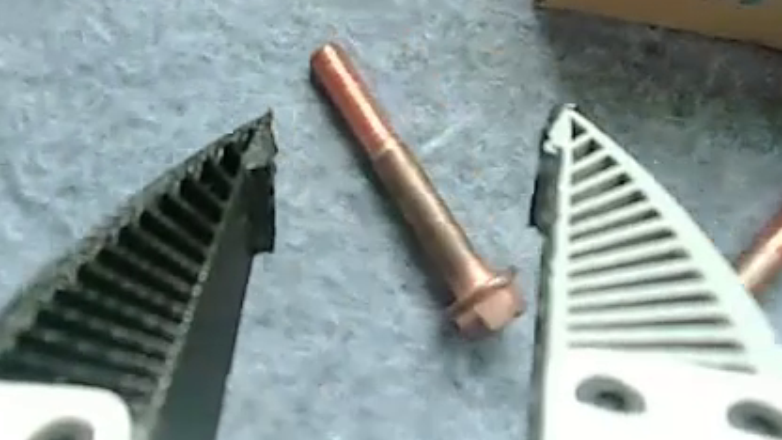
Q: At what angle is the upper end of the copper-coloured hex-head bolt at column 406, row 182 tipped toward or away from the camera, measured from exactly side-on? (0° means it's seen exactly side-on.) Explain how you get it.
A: Ends: upper column 319, row 48; lower column 501, row 329
Axis, lower to upper (right, down, forward): (-0.54, -0.84, 0.09)
Result: Away by 7 deg.
